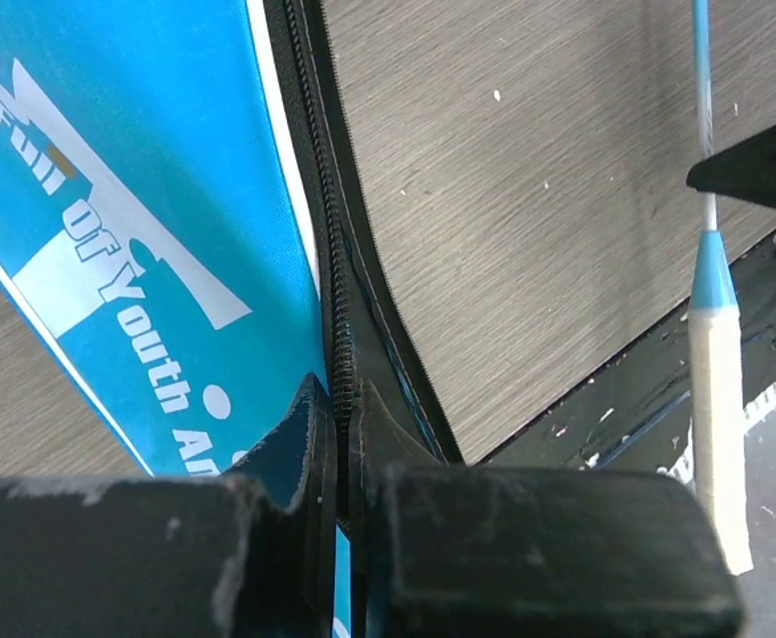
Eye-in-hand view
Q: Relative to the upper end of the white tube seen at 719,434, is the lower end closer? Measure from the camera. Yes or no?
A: no
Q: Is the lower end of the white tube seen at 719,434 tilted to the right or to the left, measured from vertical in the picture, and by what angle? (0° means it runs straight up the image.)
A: to the right by 4 degrees
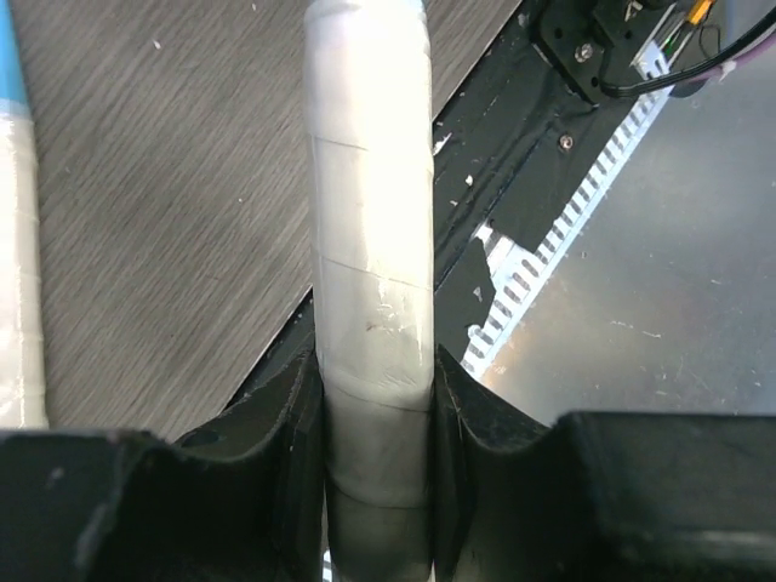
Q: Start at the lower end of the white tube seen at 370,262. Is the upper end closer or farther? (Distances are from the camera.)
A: closer
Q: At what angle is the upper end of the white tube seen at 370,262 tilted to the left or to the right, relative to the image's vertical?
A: to the left by 2 degrees
